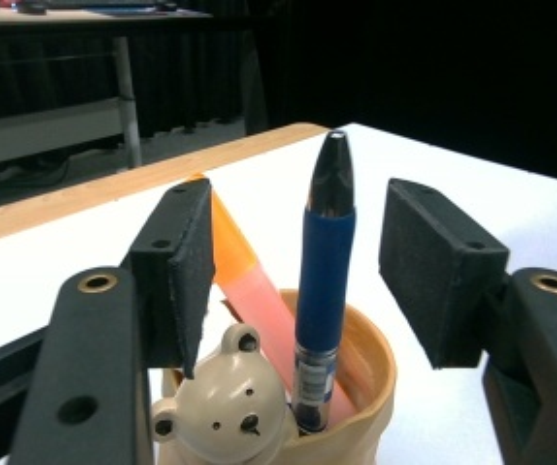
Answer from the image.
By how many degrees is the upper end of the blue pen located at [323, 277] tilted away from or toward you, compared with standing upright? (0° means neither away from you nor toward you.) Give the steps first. Ends: upper [336, 130]; lower [309, 433]
Axis, lower to upper (right, down, forward): (0.02, -0.87, -0.49)
Up: (0.06, -0.85, -0.52)
Result: 2° away from me
